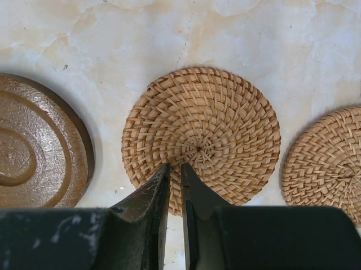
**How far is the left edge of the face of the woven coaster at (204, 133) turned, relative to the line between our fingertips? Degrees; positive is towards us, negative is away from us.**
1

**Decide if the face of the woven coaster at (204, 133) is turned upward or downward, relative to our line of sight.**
Down

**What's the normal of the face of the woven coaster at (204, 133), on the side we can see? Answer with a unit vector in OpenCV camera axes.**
x=0.03, y=0.25, z=-0.97

